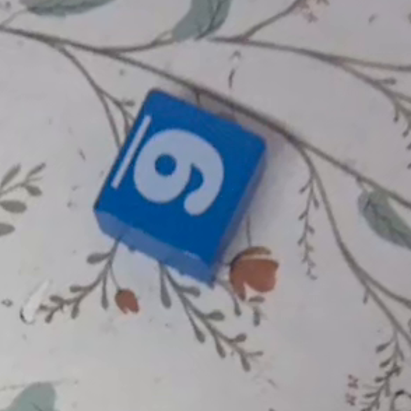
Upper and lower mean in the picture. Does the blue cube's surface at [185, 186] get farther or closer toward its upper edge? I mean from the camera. farther
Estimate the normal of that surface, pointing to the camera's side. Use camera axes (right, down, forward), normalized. (-0.05, -0.36, -0.93)
